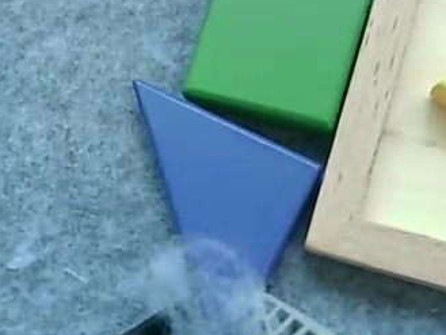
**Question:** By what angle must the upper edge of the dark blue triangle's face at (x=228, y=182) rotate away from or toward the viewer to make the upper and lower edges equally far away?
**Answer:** Turn it toward the viewer by 11 degrees.

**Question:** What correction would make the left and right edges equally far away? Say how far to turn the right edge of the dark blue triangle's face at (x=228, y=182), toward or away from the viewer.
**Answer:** Turn it away from the viewer by 7 degrees.

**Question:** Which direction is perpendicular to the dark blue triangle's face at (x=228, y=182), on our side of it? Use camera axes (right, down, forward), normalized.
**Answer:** (-0.13, -0.21, -0.97)

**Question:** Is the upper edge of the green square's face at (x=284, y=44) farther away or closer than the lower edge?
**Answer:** Farther away.

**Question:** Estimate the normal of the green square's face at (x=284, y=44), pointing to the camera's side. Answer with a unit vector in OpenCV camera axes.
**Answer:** (-0.11, -0.21, -0.97)

